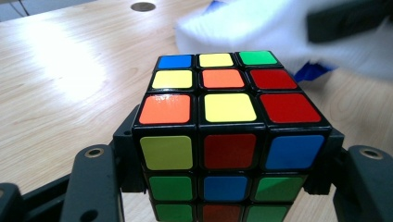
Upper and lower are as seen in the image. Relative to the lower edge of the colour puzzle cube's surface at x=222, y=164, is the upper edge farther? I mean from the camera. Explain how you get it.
Normal (right, down, forward): (-0.03, 0.52, -0.86)
Result: No.
